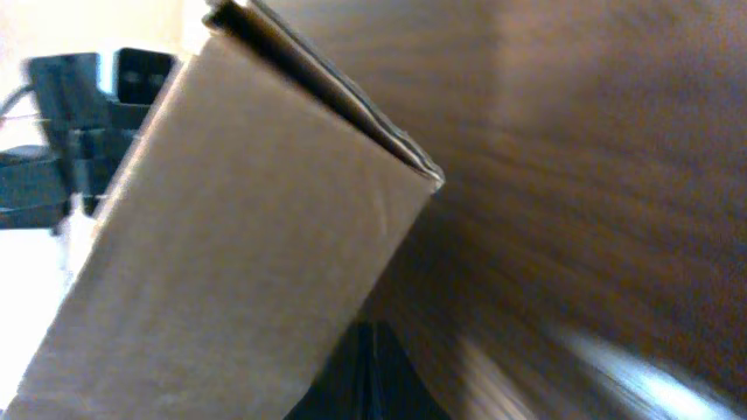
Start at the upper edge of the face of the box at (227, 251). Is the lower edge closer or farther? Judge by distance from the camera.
farther

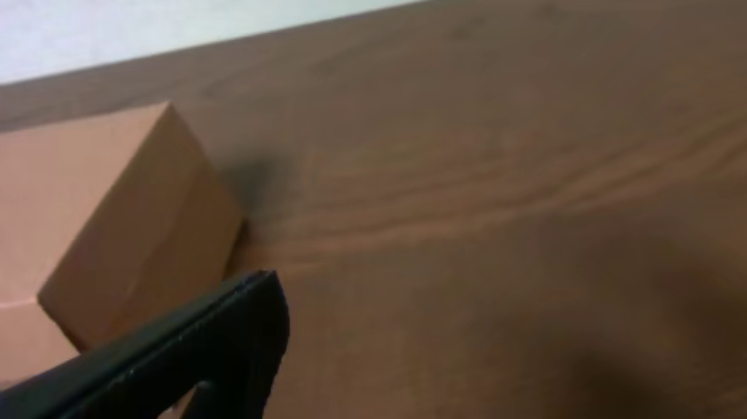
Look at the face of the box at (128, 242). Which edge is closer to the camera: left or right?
left

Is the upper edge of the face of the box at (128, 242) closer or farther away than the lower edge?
farther away

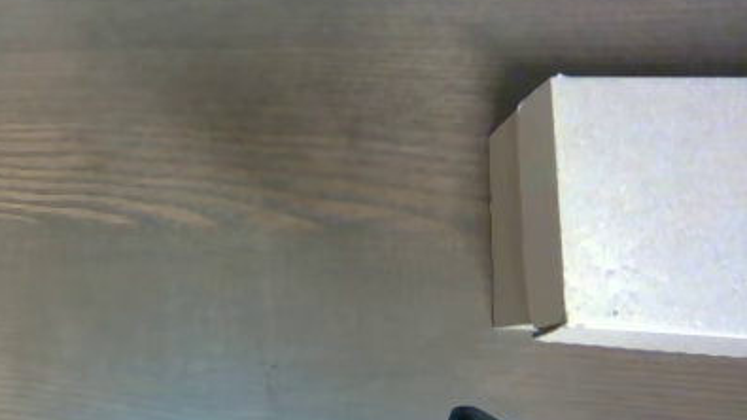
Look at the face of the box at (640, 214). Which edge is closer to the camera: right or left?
left

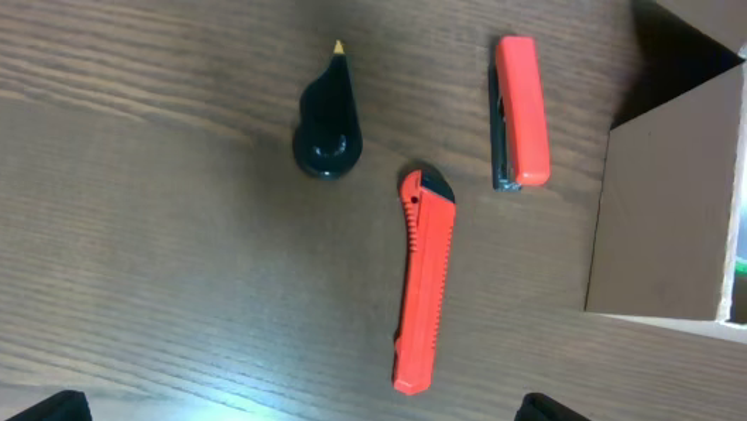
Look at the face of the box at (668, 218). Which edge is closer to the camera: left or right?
right

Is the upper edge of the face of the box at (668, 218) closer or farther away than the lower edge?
farther away

